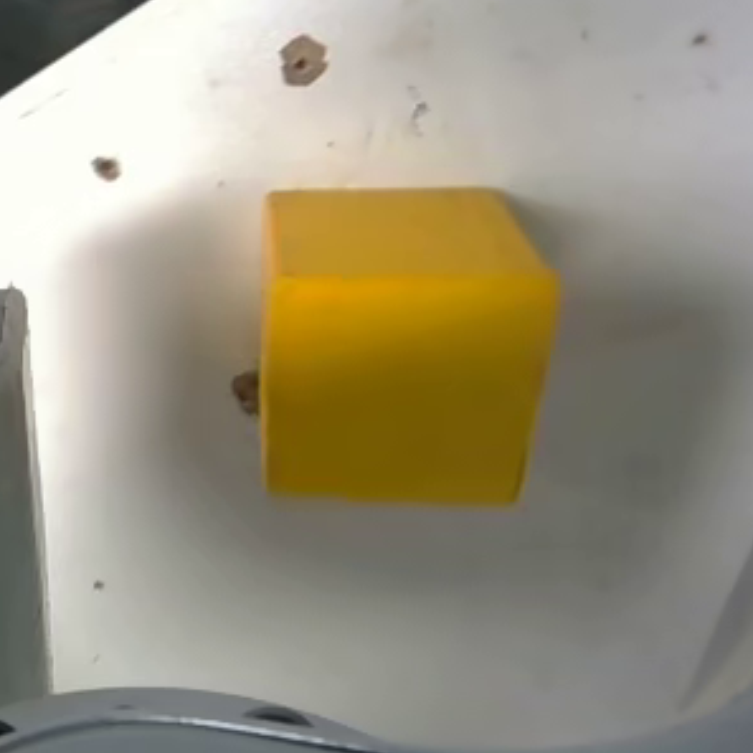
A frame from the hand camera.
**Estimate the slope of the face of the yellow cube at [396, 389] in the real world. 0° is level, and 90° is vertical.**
3°

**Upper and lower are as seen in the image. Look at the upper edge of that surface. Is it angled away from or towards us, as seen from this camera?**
towards us

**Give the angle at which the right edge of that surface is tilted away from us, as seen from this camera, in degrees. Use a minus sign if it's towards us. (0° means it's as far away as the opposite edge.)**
6

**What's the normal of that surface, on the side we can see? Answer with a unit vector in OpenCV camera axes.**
x=0.07, y=0.47, z=-0.88

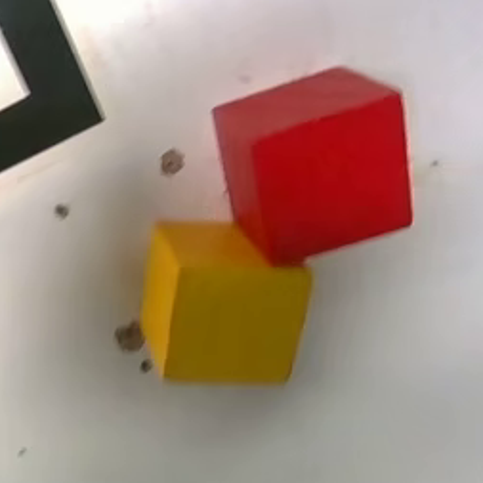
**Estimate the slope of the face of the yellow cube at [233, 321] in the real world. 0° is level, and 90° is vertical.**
1°

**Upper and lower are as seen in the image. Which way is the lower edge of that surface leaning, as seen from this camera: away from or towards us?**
away from us

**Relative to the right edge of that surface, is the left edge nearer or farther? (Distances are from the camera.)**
nearer

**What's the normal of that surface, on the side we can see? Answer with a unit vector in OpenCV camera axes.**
x=0.30, y=0.35, z=-0.89

